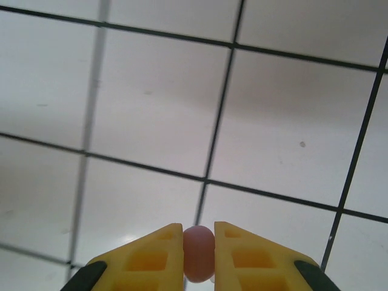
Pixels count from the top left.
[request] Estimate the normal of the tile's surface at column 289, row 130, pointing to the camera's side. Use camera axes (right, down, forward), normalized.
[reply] x=-0.12, y=0.11, z=-0.99
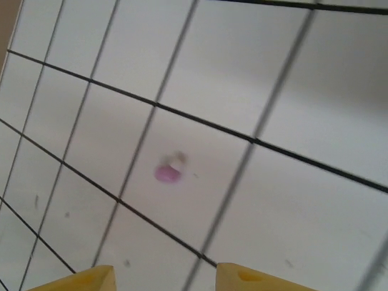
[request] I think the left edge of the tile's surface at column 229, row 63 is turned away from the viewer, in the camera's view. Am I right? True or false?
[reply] true
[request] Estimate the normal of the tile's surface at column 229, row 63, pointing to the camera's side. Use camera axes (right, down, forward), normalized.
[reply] x=-0.45, y=-0.16, z=-0.88
